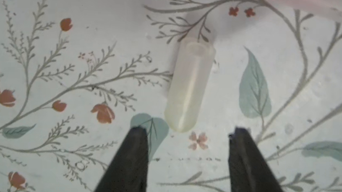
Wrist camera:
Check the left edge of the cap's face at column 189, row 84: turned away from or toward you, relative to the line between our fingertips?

away

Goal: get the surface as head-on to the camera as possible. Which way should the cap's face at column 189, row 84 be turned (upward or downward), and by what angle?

turn it 33 degrees up

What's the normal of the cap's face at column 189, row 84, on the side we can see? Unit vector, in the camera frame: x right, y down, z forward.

x=-0.21, y=0.57, z=-0.79

